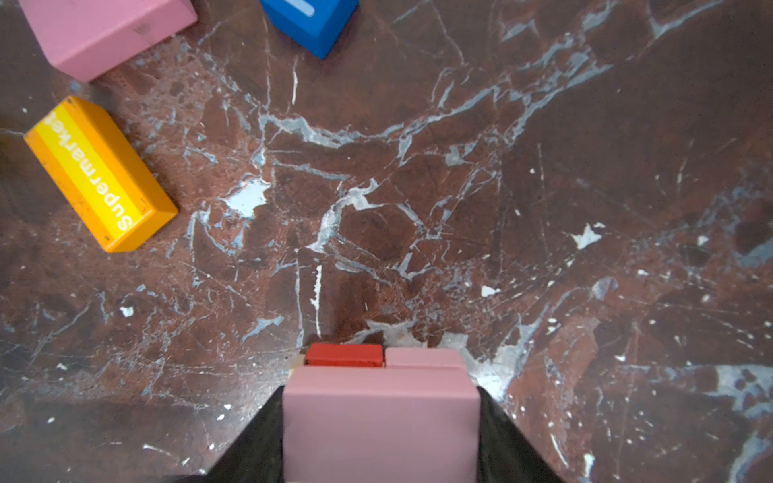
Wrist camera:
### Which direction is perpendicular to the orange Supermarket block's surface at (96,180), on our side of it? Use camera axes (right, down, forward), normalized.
x=-0.01, y=0.04, z=-1.00

